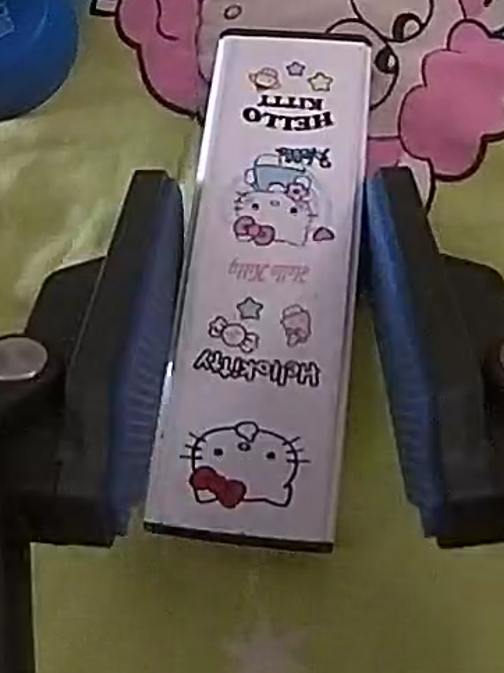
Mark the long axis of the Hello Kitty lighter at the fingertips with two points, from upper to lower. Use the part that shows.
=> (297, 34) and (236, 542)
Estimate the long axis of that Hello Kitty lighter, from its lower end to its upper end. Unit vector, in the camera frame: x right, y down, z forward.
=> [0.12, -0.97, 0.20]
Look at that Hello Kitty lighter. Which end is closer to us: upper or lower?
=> lower
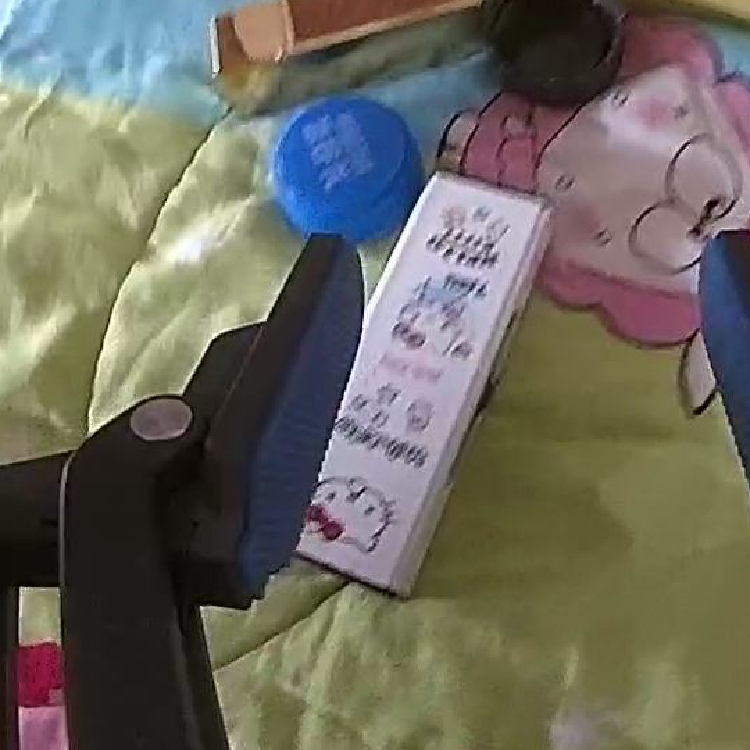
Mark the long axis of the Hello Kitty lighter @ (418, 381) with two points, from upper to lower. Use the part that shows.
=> (488, 181) and (348, 578)
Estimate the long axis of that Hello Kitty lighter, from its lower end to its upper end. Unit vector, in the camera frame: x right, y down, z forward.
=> [0.34, -0.91, 0.24]
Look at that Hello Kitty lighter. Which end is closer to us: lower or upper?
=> lower
